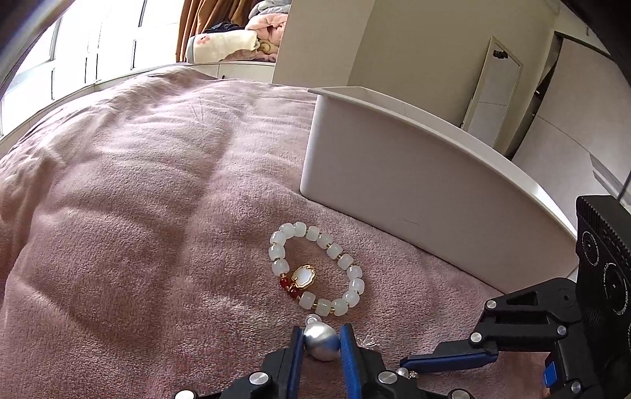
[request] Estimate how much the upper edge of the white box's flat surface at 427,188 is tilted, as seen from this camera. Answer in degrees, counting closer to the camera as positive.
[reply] 27
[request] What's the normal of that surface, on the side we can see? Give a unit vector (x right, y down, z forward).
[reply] [-0.38, 0.52, -0.77]
